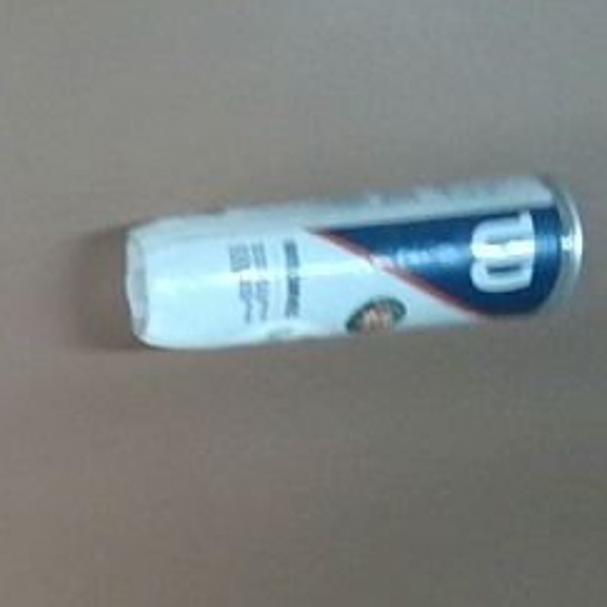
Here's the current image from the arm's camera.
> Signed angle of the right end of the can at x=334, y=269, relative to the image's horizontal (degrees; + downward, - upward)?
-6
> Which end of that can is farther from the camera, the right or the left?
The right end
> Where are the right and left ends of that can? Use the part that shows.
x=580, y=242 and x=127, y=292
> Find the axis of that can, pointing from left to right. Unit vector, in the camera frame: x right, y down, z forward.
x=0.94, y=-0.09, z=0.33
